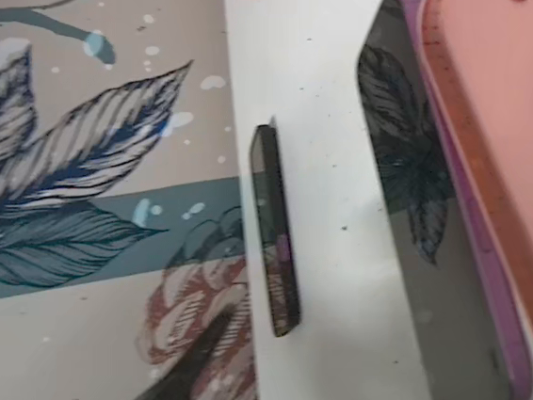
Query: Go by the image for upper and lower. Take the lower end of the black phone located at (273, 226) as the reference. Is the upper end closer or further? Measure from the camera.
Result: further
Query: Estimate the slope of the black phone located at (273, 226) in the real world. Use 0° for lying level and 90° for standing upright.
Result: 1 degree
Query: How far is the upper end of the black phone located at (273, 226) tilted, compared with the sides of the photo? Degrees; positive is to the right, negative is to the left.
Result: -8
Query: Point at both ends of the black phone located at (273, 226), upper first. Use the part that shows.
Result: (259, 124) and (288, 334)
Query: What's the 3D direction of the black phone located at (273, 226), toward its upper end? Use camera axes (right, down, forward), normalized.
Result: [-0.17, -0.96, 0.24]
